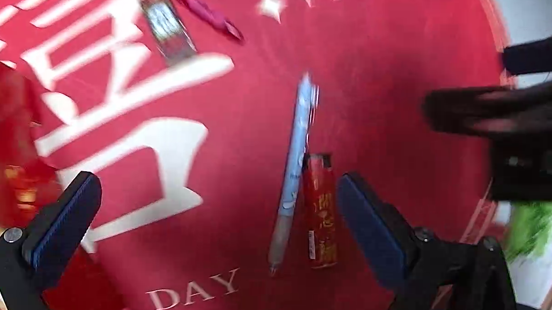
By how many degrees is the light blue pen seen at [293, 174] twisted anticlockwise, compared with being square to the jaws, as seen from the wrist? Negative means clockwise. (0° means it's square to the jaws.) -13
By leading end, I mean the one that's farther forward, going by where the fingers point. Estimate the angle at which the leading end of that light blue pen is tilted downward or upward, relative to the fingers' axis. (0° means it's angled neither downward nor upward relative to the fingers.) upward by 61°
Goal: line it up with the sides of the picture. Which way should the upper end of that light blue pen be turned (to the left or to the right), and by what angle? turn it to the left by 11°
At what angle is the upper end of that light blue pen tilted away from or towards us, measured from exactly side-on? 0°
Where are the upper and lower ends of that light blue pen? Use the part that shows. [308, 74] and [270, 272]
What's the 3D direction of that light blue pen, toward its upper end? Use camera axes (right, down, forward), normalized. x=0.17, y=-0.98, z=0.06
